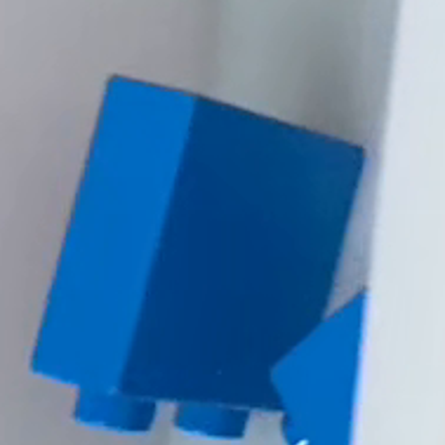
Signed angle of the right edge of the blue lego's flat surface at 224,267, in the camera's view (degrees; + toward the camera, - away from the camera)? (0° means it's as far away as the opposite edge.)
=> -41
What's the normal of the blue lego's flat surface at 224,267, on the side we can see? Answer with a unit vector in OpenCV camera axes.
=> (0.64, 0.16, -0.75)
